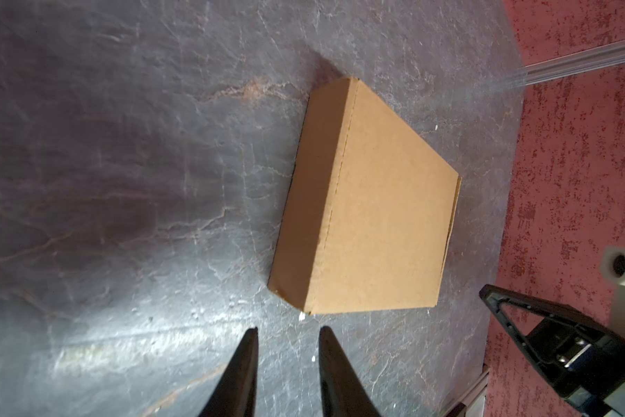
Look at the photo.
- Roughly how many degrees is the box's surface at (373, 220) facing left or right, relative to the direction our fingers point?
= right by 37°
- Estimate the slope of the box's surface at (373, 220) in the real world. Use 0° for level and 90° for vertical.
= 1°
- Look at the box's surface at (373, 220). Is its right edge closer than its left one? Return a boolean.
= false
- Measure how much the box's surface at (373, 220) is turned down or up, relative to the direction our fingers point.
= up by 20°
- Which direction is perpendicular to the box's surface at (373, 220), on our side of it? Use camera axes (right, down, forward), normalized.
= (0.67, 0.09, -0.74)
